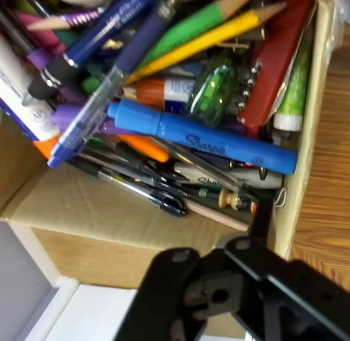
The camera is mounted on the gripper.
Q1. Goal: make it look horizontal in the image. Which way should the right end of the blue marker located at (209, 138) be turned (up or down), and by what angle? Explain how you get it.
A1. Ends: right (295, 165); left (108, 108)
Result: Turn it up by 17°

